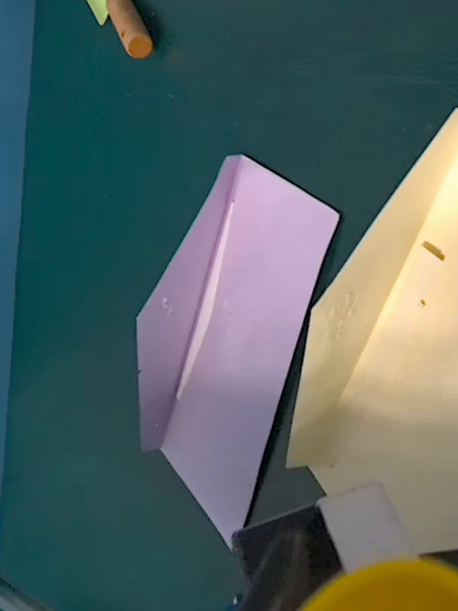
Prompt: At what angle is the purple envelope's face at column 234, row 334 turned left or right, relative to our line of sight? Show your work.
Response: Normal (right, down, forward): (-0.80, -0.02, -0.60)
Result: 53° left

